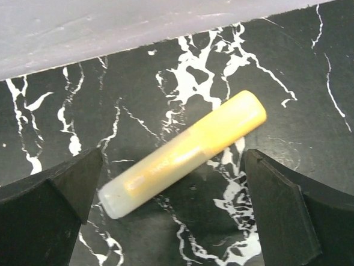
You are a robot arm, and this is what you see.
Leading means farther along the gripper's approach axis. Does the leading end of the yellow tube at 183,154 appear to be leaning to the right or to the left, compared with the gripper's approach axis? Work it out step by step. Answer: Ends: right 259,102; left 104,209
Axis, left to right (right, down, forward): [0.82, -0.57, -0.06]
Fingers: [0.01, -0.79, 0.62]
Result: Right
